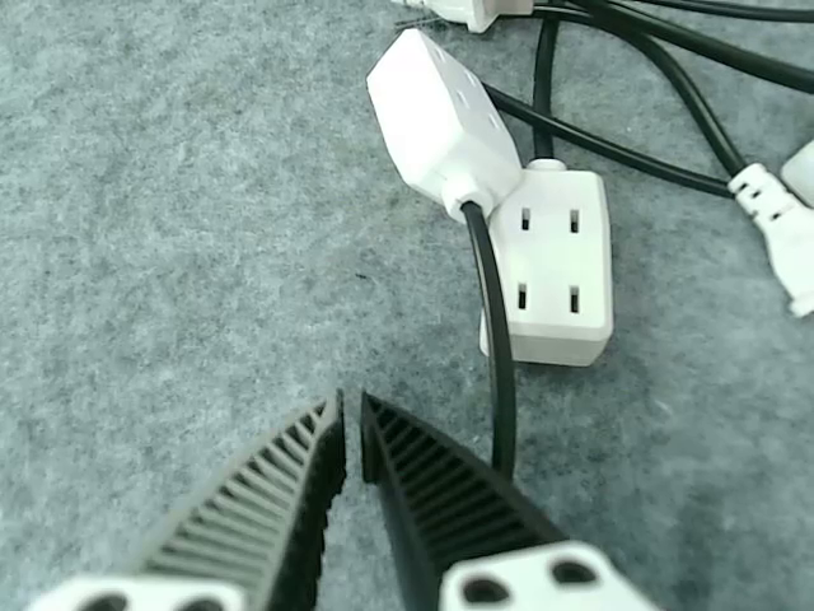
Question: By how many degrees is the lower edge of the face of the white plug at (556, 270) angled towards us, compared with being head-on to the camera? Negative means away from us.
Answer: 23

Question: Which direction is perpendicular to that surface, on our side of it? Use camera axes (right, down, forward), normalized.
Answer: [-0.13, -0.34, -0.93]

